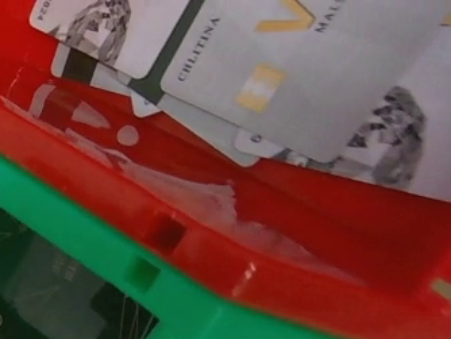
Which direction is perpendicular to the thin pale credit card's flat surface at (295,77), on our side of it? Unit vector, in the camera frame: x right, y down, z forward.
[-0.33, -0.05, -0.94]
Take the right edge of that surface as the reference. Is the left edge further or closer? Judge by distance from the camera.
Further.
